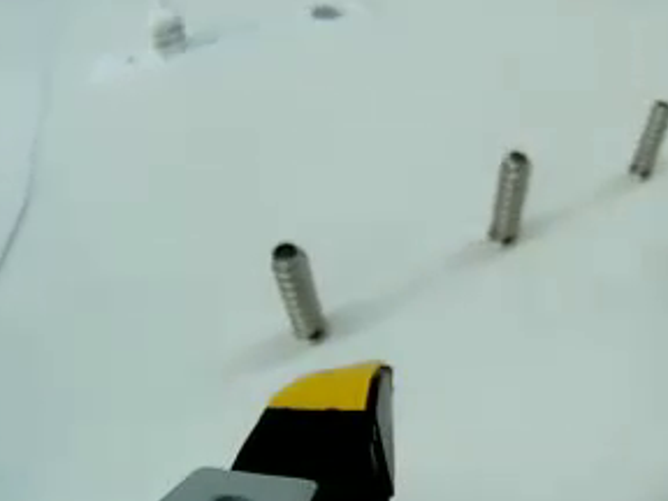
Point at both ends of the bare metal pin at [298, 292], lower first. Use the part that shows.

[314, 341] and [283, 243]

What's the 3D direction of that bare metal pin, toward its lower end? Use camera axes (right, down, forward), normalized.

(0.12, 0.67, 0.73)

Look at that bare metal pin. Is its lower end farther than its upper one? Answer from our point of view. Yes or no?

Yes

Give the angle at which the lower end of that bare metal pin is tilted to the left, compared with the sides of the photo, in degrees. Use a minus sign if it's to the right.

-18

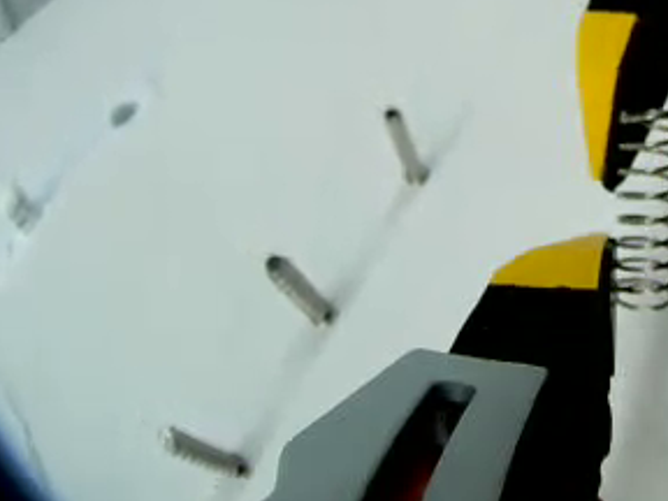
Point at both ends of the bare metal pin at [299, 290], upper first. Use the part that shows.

[269, 257] and [330, 321]

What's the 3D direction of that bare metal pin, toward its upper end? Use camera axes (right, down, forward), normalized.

(-0.38, -0.52, -0.77)

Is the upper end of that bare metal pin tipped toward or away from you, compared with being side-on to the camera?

Toward

